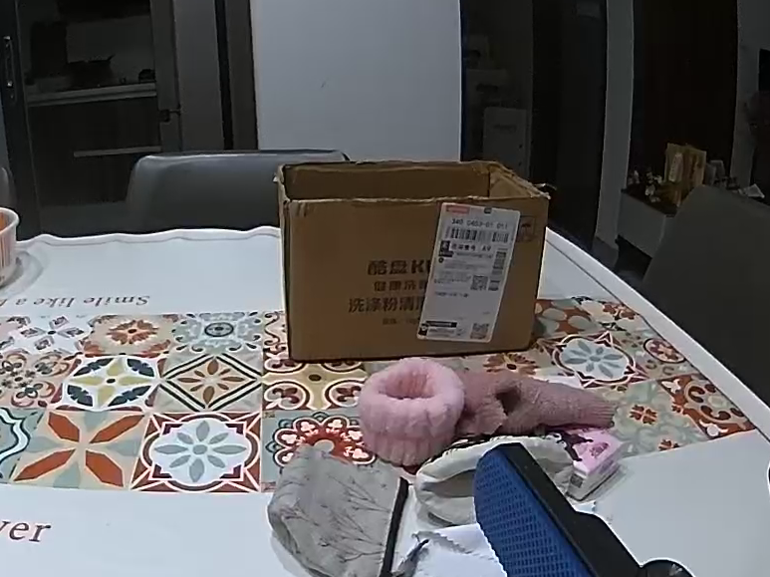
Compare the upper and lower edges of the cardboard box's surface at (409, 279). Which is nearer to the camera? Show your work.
Normal (right, down, forward): (0.18, 0.41, -0.90)
Result: upper
